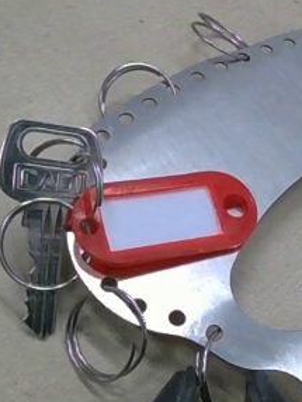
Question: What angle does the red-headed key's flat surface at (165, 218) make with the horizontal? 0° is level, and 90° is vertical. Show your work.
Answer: Normal (right, down, forward): x=0.12, y=-0.47, z=-0.88
Up: x=0.10, y=-0.52, z=-0.85
Result: 3°

